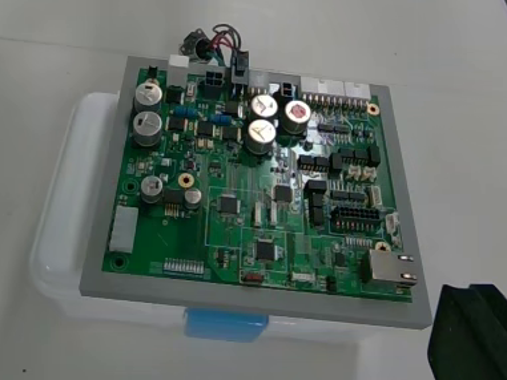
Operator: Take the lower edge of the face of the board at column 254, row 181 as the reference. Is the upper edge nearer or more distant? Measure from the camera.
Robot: more distant
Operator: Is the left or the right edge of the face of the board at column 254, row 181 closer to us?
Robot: the left edge
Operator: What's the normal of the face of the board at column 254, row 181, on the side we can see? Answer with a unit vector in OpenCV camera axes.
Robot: x=0.17, y=-0.41, z=-0.89
